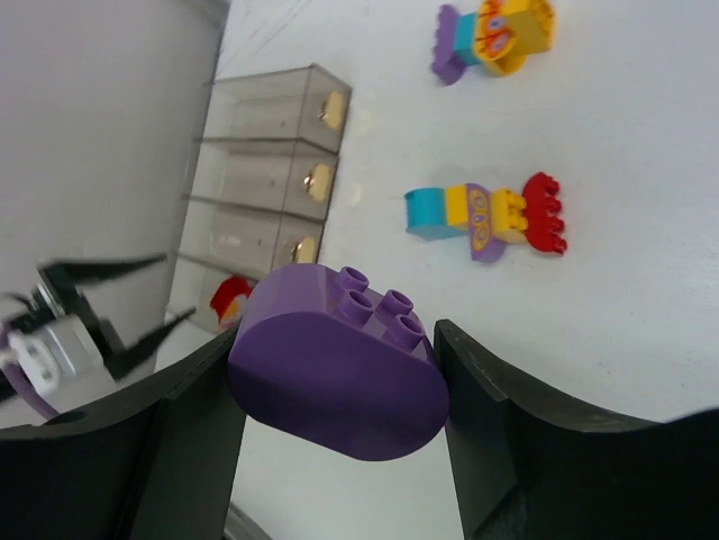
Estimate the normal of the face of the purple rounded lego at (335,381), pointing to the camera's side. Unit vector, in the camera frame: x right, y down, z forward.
[0.05, 0.35, -0.94]

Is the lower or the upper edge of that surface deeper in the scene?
The lower edge.

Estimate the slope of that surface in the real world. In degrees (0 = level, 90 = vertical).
48°.

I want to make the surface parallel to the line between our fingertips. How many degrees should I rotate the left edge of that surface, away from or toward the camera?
Turn it away from the camera by 3°.

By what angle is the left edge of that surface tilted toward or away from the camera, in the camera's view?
0°.

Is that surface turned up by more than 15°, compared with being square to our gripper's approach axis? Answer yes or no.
Yes.

